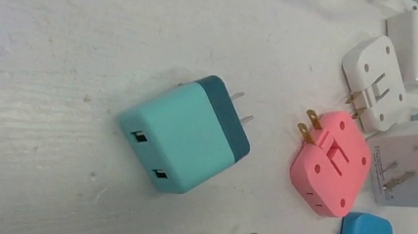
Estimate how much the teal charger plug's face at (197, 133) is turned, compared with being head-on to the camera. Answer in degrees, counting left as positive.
-28
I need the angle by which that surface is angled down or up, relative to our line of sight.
up by 6°
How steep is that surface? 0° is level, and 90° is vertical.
4°
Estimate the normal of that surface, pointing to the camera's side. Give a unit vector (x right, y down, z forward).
[0.49, -0.13, -0.86]
